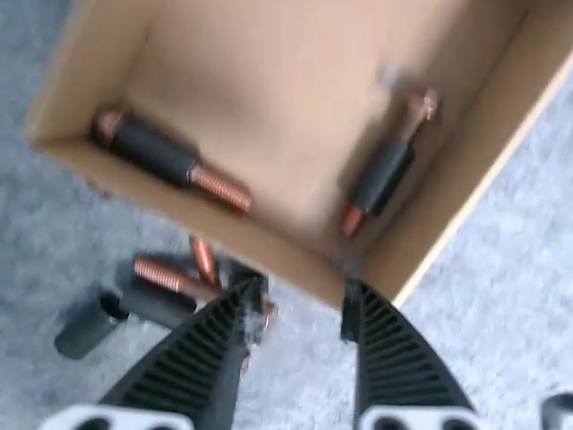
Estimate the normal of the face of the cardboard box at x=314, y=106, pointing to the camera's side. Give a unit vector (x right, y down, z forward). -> x=0.00, y=0.23, z=-0.97
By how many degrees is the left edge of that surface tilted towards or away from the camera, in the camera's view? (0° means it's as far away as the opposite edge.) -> 4 degrees towards
